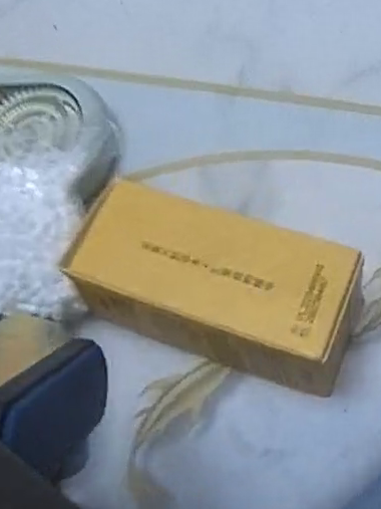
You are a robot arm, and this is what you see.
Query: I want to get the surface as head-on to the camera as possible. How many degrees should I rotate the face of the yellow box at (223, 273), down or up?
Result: turn it down by 25°
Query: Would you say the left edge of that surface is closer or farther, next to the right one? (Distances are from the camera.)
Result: farther
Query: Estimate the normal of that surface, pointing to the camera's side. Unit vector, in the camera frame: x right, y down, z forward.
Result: (-0.19, -0.44, -0.88)
